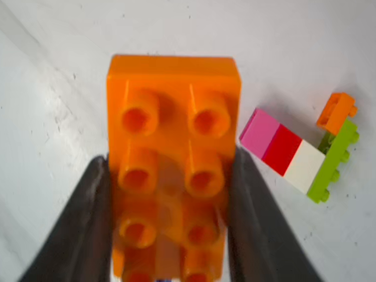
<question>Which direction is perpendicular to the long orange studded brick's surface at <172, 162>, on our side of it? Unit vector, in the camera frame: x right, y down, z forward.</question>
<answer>(0.05, 0.57, -0.82)</answer>
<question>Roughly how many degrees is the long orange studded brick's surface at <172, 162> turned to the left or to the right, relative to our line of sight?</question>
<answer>1° to the right</answer>
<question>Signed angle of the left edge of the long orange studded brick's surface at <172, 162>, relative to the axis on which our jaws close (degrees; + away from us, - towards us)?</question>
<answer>-1</answer>
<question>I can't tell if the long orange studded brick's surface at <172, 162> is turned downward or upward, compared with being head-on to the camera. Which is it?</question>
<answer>downward</answer>
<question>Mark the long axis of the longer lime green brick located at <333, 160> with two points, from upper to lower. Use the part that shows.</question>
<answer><353, 121> and <313, 201></answer>
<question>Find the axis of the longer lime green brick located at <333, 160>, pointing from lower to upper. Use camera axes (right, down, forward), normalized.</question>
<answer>(0.58, -0.81, -0.08)</answer>
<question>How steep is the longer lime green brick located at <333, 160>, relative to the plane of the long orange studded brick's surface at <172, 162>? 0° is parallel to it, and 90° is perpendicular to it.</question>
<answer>22°</answer>
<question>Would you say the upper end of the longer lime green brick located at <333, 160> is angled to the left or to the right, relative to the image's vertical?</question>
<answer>to the right</answer>
